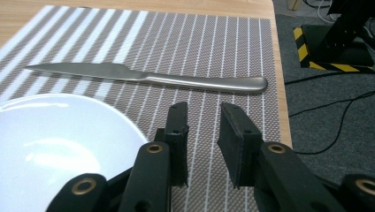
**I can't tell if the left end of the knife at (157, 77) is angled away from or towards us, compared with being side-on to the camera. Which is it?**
Away from us

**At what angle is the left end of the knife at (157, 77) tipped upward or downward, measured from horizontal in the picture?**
7° upward

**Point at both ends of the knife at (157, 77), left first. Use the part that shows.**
(25, 62) and (266, 90)

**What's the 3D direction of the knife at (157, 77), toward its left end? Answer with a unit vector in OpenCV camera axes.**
x=-0.99, y=-0.13, z=0.11

